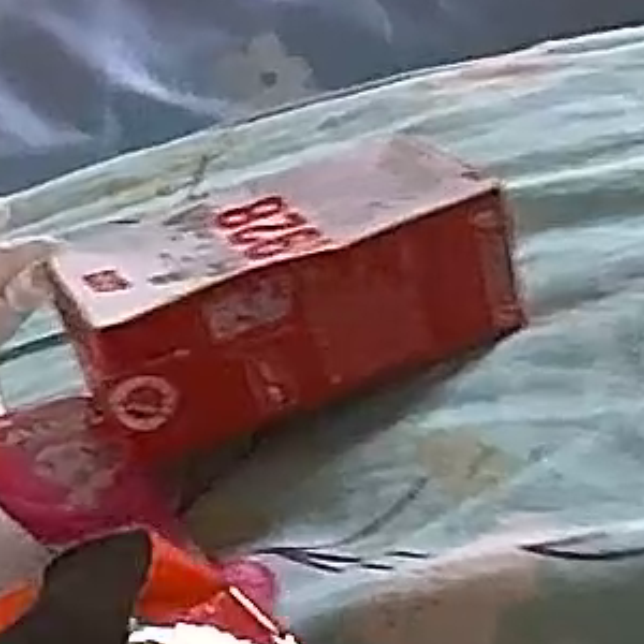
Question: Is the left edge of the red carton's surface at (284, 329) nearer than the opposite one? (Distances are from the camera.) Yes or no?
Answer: Yes.

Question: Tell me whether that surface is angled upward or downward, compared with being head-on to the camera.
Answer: Down.

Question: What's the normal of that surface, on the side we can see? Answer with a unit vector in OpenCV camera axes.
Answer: [0.33, 0.23, -0.92]

